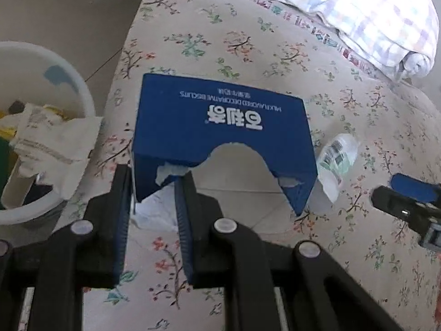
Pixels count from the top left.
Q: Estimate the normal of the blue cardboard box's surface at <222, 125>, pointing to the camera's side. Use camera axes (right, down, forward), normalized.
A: x=0.29, y=-0.41, z=-0.86
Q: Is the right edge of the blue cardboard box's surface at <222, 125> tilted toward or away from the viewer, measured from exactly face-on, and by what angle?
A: away by 20 deg
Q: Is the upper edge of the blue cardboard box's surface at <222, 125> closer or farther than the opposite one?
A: farther
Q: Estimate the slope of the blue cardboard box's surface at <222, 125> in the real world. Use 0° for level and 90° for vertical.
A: 9 deg
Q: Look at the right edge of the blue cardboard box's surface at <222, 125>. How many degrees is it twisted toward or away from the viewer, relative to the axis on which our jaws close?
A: away by 4 deg
